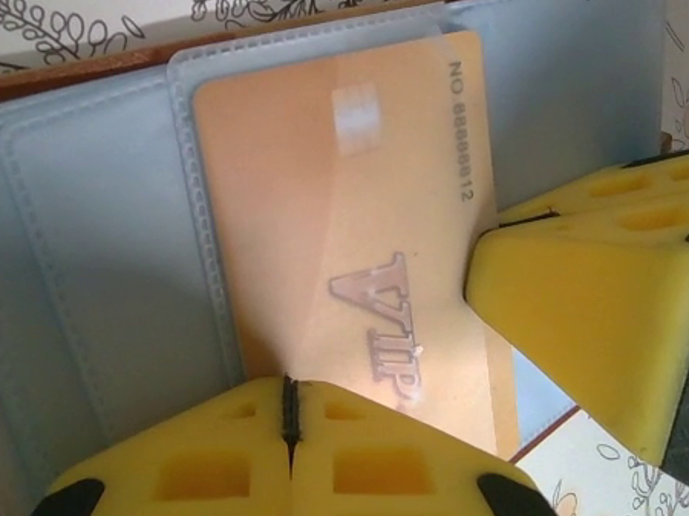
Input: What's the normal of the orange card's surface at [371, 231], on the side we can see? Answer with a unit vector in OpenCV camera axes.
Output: [0.56, 0.24, -0.79]
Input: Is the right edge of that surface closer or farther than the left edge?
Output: Farther
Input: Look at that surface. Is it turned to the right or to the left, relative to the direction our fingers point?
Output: Right
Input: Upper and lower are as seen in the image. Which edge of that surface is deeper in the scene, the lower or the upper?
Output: The lower edge
